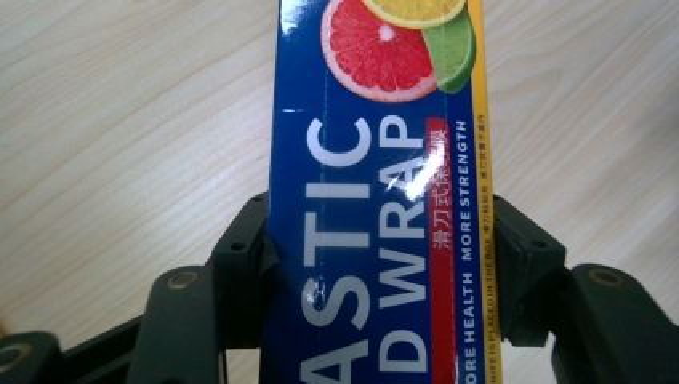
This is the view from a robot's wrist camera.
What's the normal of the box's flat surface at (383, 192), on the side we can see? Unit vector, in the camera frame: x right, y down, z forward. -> [-0.01, -0.19, -0.98]
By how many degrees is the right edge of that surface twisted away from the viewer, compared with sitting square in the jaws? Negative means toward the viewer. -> 0
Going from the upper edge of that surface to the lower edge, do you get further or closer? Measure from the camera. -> Closer
